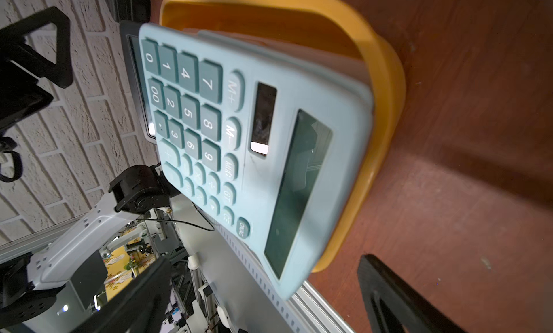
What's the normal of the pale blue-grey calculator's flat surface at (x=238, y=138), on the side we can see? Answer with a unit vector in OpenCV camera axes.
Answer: x=-0.50, y=0.39, z=-0.77
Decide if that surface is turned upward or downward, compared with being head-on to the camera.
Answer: Down.
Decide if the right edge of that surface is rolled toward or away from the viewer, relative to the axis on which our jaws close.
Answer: Toward.
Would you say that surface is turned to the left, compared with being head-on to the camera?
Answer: Yes.
